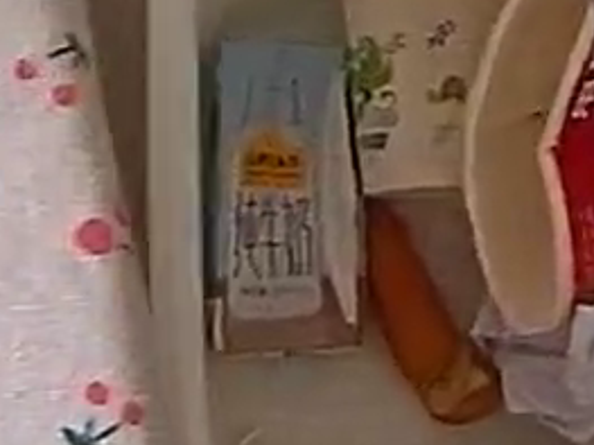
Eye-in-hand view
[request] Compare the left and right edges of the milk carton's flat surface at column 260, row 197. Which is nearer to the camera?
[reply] left
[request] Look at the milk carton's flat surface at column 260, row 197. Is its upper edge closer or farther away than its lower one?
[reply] farther away
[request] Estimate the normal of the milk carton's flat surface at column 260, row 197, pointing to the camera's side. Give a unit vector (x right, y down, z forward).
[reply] x=0.23, y=-0.13, z=-0.96
